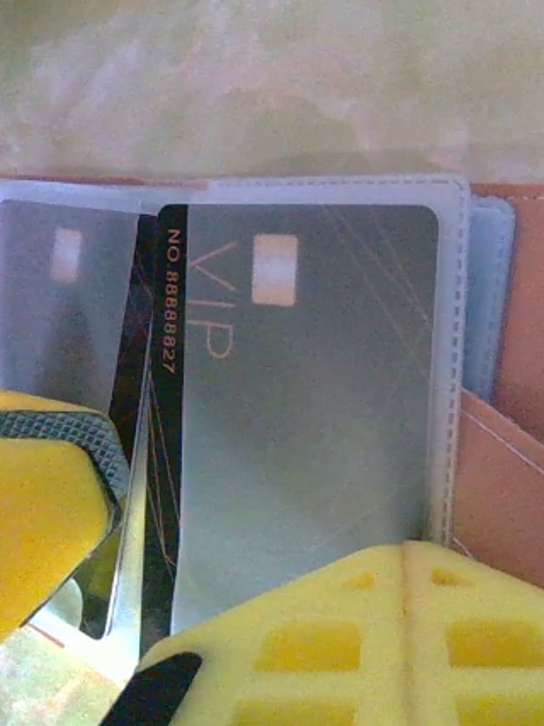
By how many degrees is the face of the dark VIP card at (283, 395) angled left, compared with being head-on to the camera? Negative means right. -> 39
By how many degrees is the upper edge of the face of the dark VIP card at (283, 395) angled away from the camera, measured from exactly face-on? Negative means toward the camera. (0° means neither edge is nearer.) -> -5
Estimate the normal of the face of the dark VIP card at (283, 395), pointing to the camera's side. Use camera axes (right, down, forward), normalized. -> x=-0.64, y=0.03, z=-0.77
